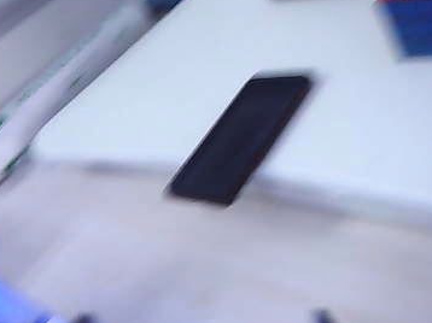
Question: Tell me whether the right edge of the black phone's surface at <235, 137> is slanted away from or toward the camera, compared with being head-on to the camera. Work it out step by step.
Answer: Normal (right, down, forward): [-0.48, -0.70, -0.52]
Result: Toward the camera

